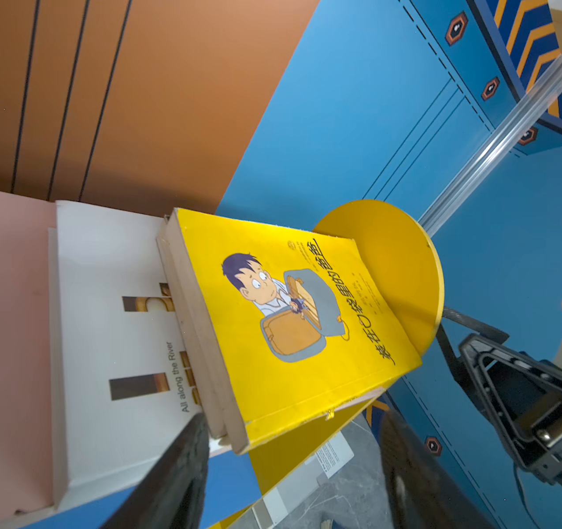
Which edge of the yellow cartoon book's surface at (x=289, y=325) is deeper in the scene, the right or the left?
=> right
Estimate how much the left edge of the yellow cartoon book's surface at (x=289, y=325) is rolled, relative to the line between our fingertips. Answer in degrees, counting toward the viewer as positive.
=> 35
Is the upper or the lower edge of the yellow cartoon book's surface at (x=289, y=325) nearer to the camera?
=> lower
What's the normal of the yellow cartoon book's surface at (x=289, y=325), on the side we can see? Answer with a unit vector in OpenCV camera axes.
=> [0.56, -0.63, -0.54]
